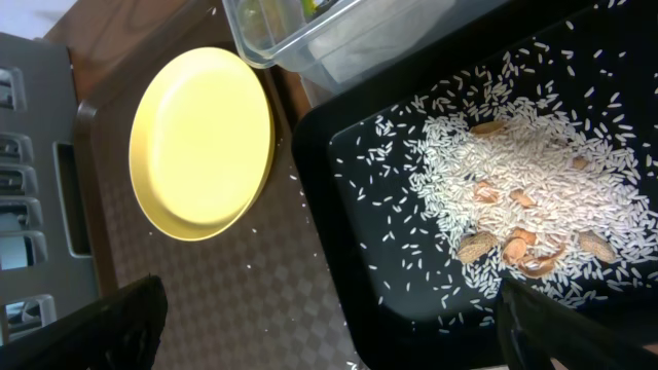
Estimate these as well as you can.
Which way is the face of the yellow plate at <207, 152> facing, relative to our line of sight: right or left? left
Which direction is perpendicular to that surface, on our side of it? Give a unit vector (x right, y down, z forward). (-0.43, -0.02, -0.90)
